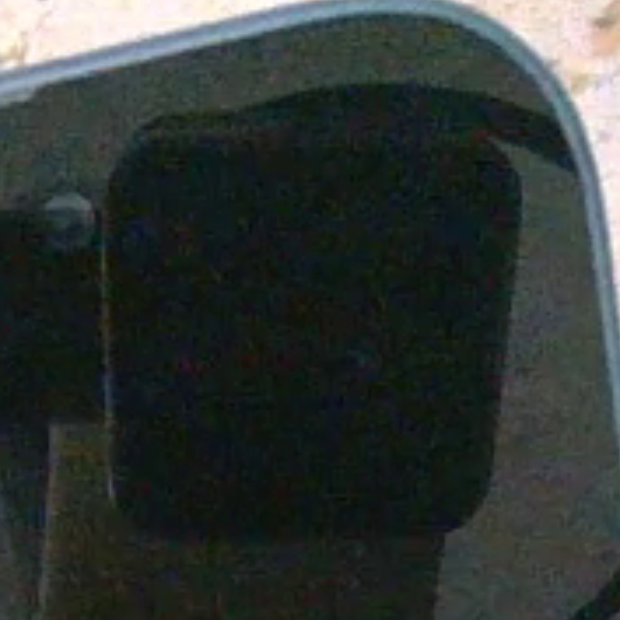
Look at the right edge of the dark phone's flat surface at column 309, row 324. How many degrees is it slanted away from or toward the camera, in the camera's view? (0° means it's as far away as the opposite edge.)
Away from the camera by 2 deg.

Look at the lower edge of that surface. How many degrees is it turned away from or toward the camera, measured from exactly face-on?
Toward the camera by 2 deg.

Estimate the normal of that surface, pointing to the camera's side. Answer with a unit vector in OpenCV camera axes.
x=0.04, y=-0.04, z=-1.00

